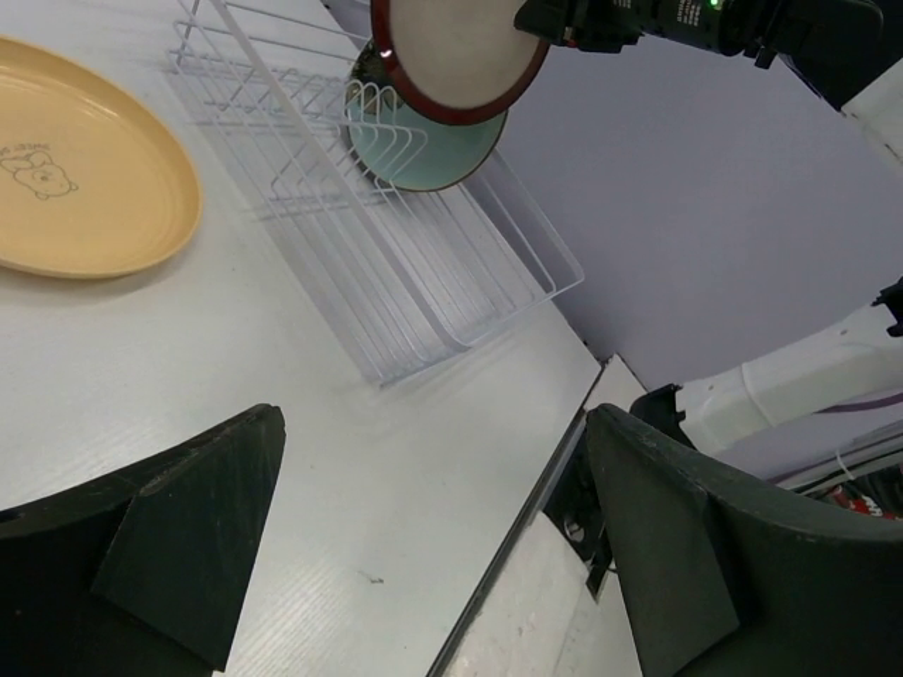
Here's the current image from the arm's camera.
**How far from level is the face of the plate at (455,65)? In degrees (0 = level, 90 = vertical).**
81°

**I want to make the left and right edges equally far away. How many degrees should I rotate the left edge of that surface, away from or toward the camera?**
Turn it 9° toward the camera

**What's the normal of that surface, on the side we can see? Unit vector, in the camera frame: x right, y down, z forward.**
[-0.16, 0.46, -0.87]

